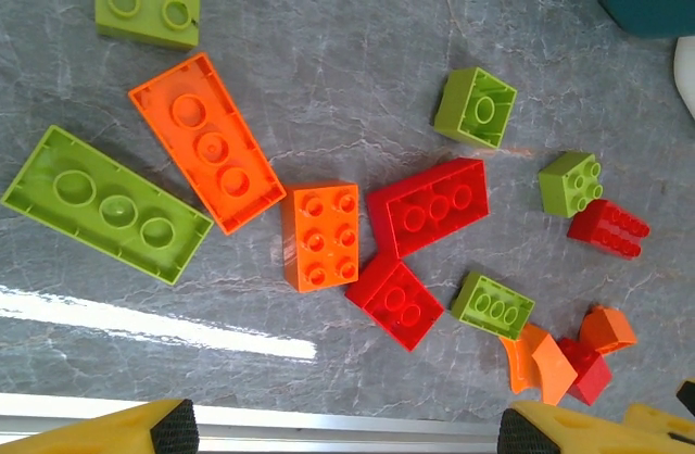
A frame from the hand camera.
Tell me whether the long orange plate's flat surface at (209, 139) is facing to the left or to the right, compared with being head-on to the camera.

To the right

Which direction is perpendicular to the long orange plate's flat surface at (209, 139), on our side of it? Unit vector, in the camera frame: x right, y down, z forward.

[0.48, 0.21, -0.85]

